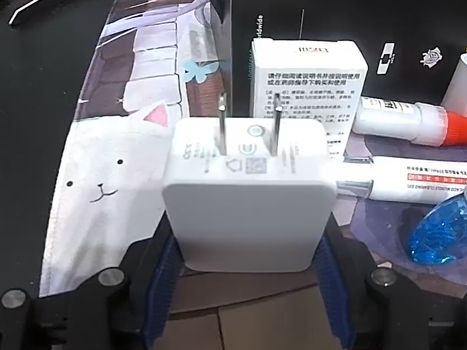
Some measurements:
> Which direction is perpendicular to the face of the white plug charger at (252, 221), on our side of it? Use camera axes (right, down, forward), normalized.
[-0.05, 0.76, -0.65]
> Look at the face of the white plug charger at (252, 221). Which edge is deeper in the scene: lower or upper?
Lower.
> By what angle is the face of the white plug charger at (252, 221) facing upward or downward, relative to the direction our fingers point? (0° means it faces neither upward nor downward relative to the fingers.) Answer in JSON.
{"direction": "down", "degrees": 26}
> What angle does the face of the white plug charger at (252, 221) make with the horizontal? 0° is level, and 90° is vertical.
88°.
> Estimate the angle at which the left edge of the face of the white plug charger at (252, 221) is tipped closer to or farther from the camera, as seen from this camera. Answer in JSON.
{"direction": "farther", "degrees": 1}
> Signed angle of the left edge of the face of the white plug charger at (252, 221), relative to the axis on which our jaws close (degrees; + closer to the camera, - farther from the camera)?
-2
